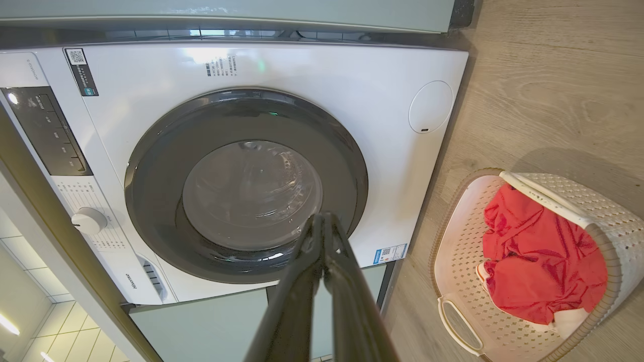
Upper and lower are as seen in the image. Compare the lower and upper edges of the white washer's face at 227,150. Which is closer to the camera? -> Upper.
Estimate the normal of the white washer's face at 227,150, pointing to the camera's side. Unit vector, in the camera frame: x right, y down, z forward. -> x=0.25, y=0.50, z=-0.83
